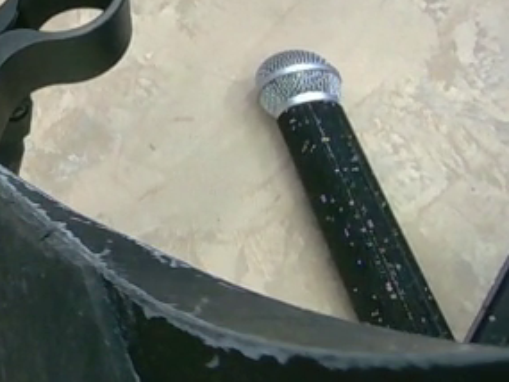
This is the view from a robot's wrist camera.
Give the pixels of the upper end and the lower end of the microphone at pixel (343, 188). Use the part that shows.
(285, 52) and (410, 342)
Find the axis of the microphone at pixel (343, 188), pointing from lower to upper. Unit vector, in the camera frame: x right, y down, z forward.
[-0.23, -0.89, 0.41]
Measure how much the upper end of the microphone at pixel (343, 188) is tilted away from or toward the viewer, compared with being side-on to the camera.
Away by 24°.
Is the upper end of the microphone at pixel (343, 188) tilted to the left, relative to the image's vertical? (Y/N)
Y
